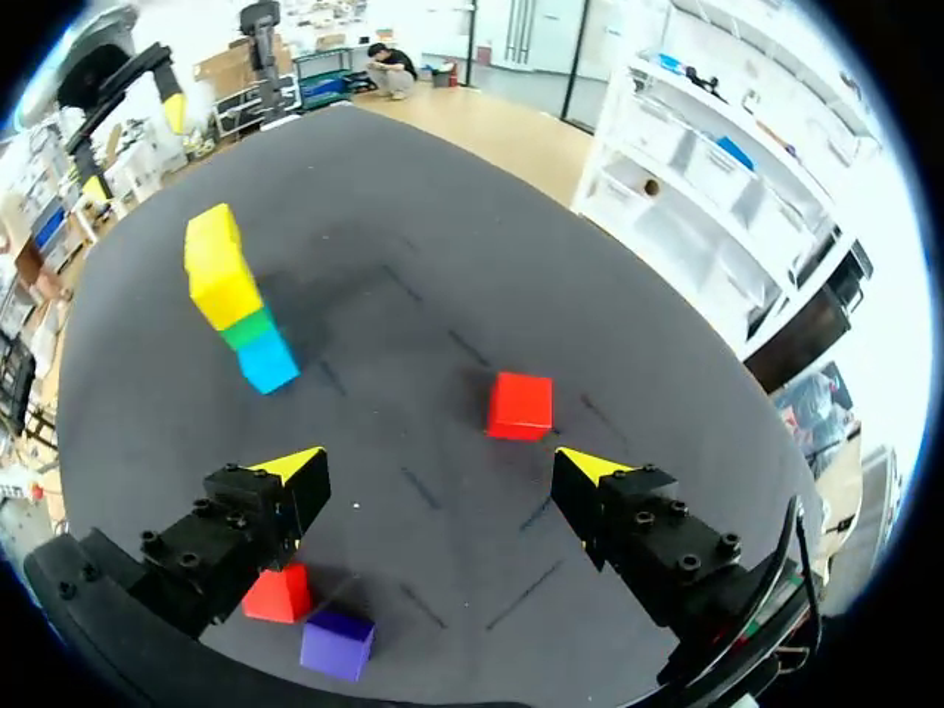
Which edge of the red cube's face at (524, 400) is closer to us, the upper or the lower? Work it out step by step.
Normal (right, down, forward): (0.12, -0.47, -0.88)
Result: the lower edge
